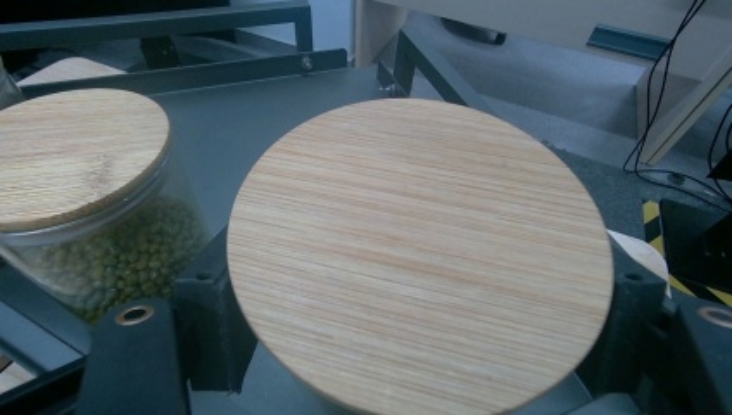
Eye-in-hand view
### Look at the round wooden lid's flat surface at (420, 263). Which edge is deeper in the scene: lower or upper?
upper

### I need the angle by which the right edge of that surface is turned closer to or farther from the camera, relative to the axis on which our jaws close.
closer by 1°

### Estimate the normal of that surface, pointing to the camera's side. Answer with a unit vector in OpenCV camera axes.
[0.00, -0.54, -0.84]

